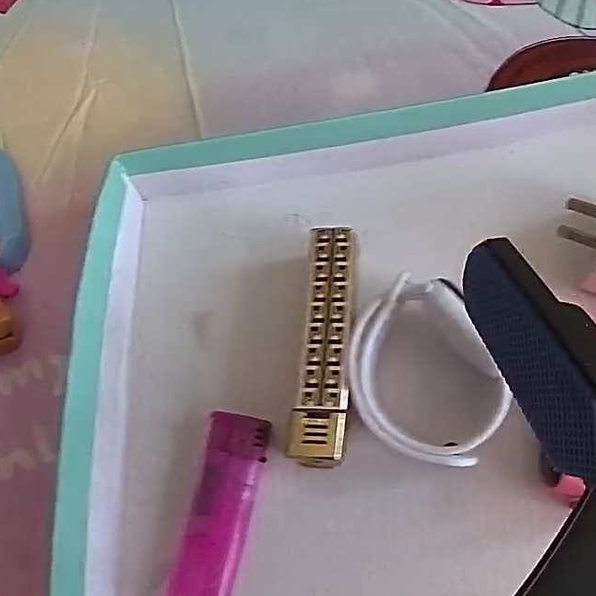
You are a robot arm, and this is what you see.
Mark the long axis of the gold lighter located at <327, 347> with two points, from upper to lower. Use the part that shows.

<336, 226> and <314, 466>

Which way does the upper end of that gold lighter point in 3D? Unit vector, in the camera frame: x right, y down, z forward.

x=0.09, y=-0.93, z=0.36

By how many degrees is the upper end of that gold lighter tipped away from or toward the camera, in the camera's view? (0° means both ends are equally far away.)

away from the camera by 17°

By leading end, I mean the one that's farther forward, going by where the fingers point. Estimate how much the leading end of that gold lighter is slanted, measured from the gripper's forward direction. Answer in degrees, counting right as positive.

11

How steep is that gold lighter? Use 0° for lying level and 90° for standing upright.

0°

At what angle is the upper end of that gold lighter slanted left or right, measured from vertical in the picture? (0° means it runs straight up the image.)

right by 5°

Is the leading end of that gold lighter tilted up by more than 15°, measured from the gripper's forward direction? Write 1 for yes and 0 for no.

1

